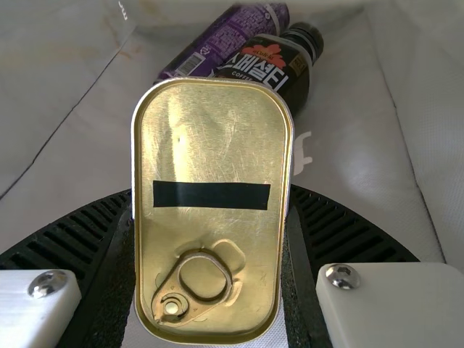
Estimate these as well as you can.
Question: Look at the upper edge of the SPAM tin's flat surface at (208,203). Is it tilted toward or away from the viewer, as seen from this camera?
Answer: toward

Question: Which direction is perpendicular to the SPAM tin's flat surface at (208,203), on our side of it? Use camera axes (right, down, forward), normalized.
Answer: x=0.03, y=0.08, z=-1.00

